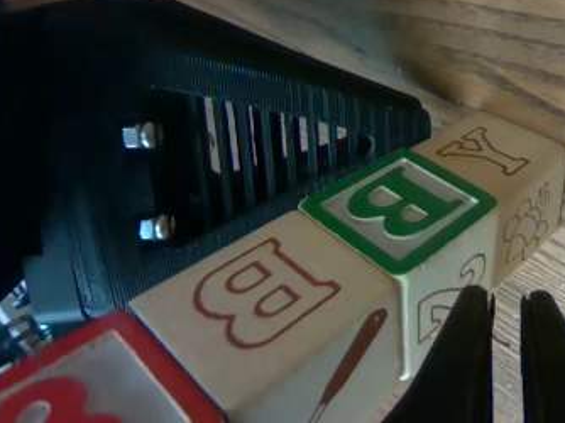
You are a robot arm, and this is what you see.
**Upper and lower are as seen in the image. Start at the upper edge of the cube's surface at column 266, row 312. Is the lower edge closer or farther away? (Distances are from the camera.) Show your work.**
Normal (right, down, forward): x=-0.10, y=-0.75, z=-0.65
Result: closer

